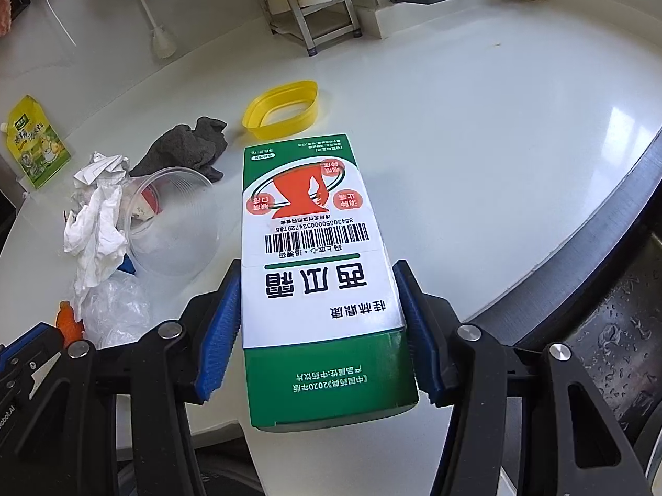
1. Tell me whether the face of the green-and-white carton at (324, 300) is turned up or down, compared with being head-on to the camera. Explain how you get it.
Normal (right, down, forward): [-0.02, -0.53, -0.85]
Result: Up
